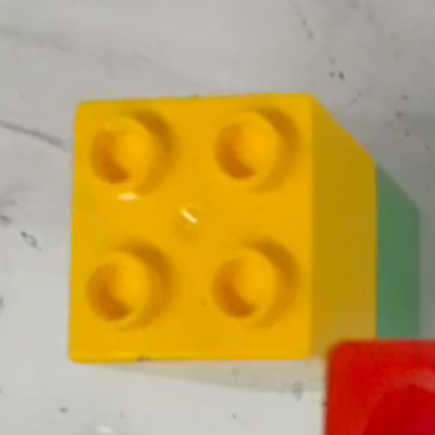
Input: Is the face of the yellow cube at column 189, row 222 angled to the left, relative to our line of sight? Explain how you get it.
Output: Normal (right, down, forward): x=-0.27, y=-0.15, z=-0.95
Result: yes
